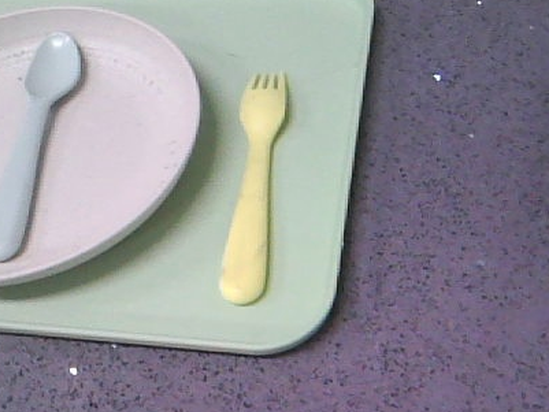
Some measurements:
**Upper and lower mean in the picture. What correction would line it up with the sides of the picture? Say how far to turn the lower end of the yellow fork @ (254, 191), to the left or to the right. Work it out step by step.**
Ends: lower (242, 304); upper (266, 72)
Result: Turn it 6 degrees right.

